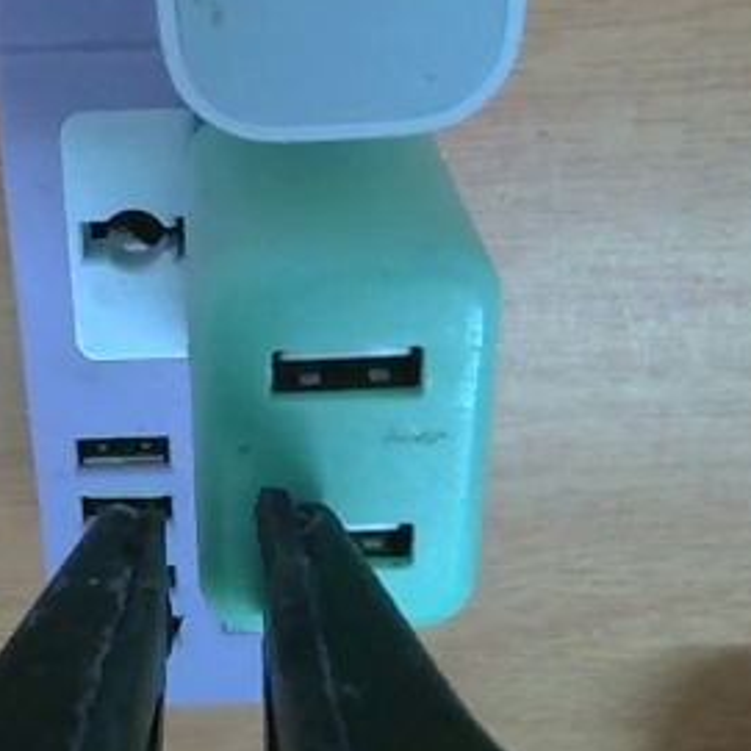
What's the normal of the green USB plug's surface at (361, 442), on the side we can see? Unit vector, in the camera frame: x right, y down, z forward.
(0.14, 0.50, -0.85)

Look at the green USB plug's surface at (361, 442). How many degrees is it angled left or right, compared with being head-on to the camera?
right by 9°

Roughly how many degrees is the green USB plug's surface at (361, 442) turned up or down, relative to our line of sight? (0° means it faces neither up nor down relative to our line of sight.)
down by 34°

